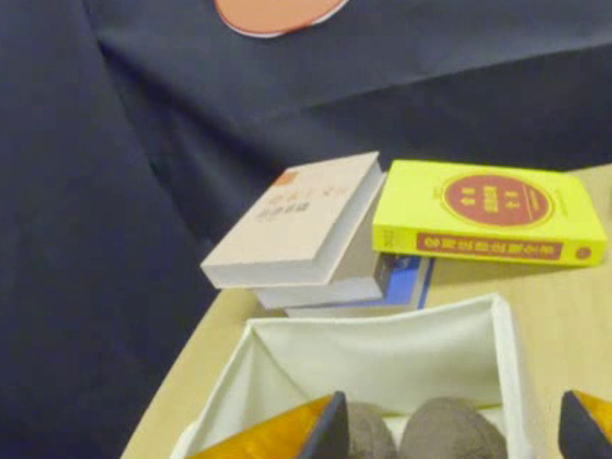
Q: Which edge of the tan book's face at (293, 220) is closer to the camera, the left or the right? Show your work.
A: Normal (right, down, forward): x=-0.39, y=-0.81, z=-0.44
Result: right
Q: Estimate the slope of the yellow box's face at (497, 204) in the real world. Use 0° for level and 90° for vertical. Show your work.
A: Normal (right, down, forward): x=-0.12, y=-0.78, z=-0.61
Up: x=-0.35, y=-0.84, z=-0.42
Result: 18°
